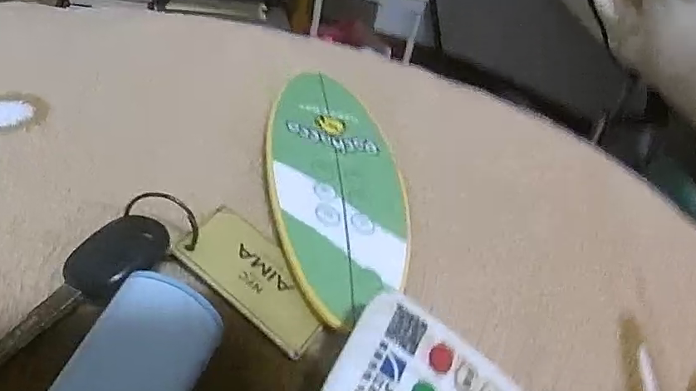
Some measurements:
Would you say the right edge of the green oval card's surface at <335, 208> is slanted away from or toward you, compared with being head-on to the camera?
away from me

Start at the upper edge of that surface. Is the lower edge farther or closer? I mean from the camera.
closer

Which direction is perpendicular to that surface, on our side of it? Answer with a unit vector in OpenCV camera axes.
x=0.32, y=-0.73, z=-0.61

